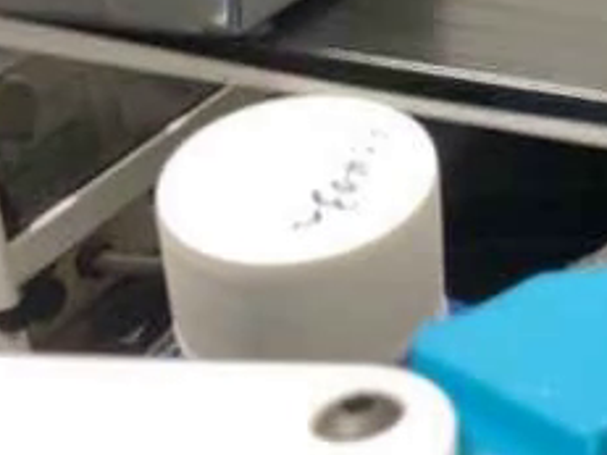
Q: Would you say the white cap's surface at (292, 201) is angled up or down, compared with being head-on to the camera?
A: up
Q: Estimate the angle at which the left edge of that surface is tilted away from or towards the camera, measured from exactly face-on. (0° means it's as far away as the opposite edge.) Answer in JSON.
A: {"direction": "away", "degrees": 8}
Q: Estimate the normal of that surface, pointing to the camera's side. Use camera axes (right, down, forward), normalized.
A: [-0.08, -0.77, -0.63]
